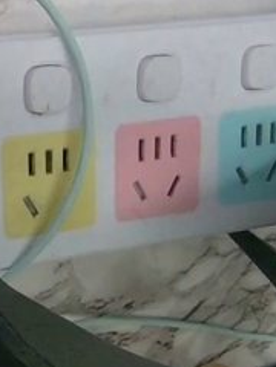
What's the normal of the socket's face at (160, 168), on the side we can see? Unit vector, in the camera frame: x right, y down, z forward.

(0.60, 0.20, -0.77)

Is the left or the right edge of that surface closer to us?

Left.

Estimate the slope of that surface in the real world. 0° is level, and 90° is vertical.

2 degrees.

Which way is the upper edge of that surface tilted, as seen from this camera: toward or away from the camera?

Toward.

